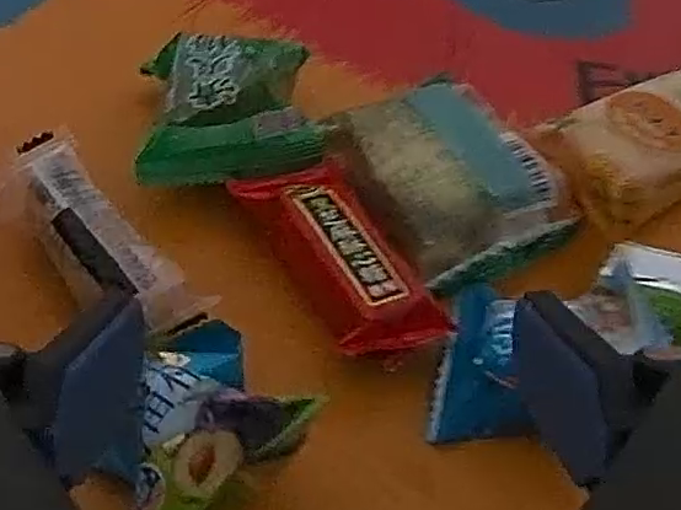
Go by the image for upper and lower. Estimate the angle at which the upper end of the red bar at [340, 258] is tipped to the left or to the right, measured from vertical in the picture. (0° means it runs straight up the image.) 33 degrees left.
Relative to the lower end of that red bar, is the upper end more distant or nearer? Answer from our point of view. More distant.
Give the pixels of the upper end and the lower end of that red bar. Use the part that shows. [270, 151] and [411, 365]
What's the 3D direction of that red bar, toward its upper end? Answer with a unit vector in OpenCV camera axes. (-0.48, -0.73, 0.49)
